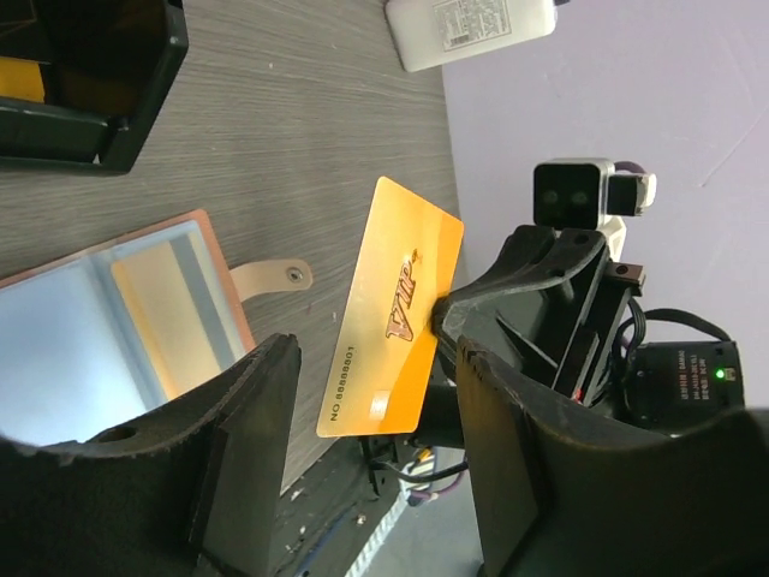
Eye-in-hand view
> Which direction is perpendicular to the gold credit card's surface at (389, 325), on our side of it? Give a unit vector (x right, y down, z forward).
x=0.72, y=0.16, z=-0.68
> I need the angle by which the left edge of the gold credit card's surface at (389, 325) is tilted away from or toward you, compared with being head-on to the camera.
toward by 48°
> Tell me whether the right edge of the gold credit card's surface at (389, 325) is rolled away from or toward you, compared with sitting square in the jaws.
away
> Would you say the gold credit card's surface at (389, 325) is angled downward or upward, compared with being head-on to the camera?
down
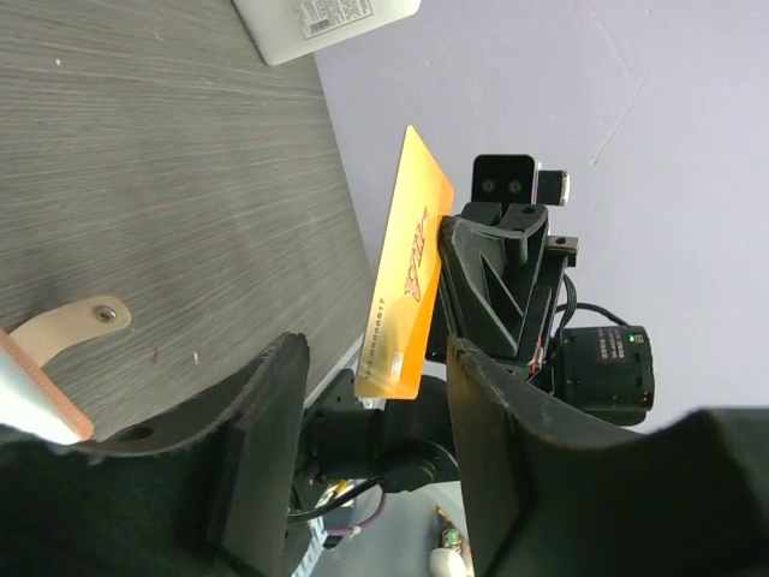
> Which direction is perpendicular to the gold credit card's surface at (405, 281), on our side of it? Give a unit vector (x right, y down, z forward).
x=0.88, y=0.10, z=-0.47
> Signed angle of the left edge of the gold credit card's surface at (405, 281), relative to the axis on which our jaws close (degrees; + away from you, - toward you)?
-61
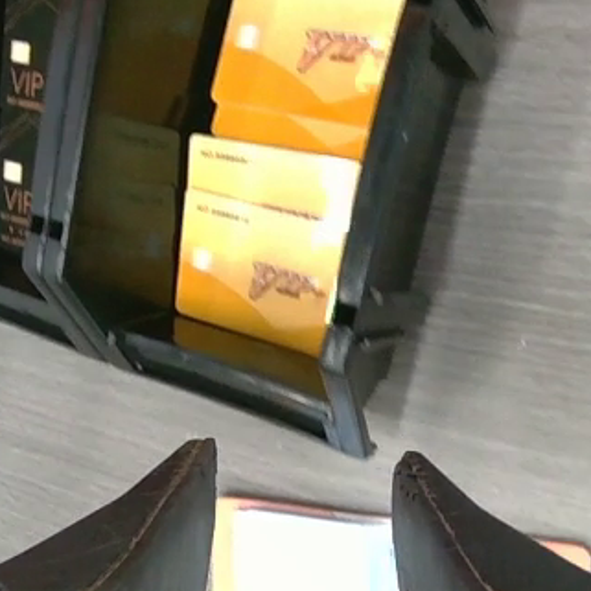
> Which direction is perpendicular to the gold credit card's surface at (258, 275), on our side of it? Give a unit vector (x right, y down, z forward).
x=-0.44, y=0.20, z=-0.88
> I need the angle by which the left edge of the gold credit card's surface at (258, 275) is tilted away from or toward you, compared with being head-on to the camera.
away by 29°
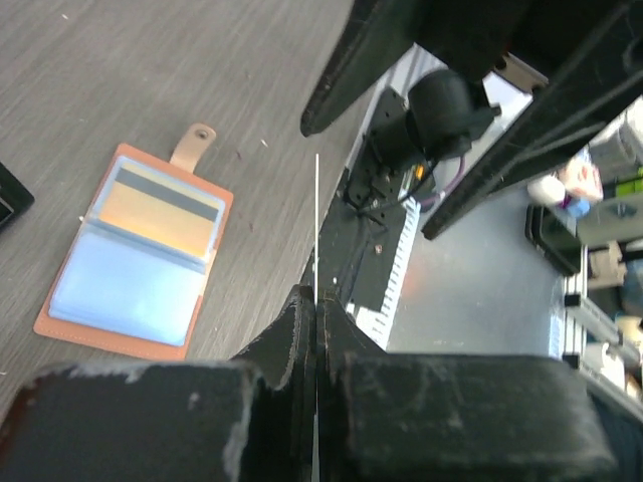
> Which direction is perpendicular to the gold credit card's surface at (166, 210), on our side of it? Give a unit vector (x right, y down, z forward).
x=0.56, y=-0.29, z=-0.77
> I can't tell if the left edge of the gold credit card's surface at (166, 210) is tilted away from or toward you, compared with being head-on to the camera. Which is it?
toward
